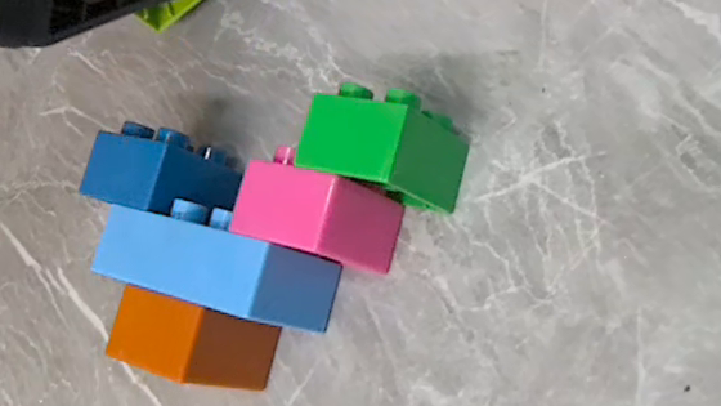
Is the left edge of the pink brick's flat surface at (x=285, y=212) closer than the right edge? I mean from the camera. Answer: nope
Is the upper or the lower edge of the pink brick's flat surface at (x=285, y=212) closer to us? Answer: the lower edge
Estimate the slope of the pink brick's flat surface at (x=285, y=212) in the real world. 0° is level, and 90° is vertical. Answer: 2 degrees
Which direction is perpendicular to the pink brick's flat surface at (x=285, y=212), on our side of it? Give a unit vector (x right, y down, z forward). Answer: x=-0.57, y=-0.23, z=-0.79
